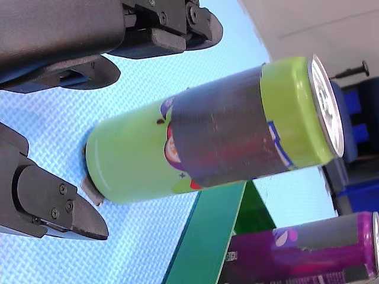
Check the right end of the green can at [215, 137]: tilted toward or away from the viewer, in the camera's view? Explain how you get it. Ends: right [336, 104]; left [89, 172]
Axis, left to right (right, down, forward): x=0.85, y=-0.24, z=-0.48
Result: Toward the viewer.
